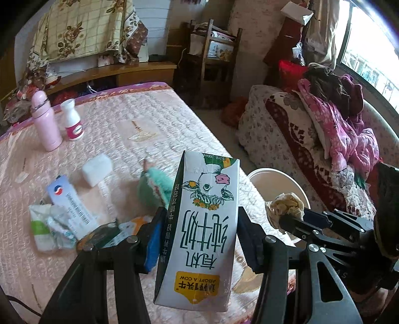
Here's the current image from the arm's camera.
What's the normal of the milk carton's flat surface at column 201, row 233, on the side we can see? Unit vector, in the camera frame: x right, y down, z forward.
x=0.11, y=-0.55, z=-0.83
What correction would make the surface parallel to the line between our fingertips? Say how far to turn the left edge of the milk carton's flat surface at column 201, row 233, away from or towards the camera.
turn it 5° away from the camera
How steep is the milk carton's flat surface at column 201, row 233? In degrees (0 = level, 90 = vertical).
11°
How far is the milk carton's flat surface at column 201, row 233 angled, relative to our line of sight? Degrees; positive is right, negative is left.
7
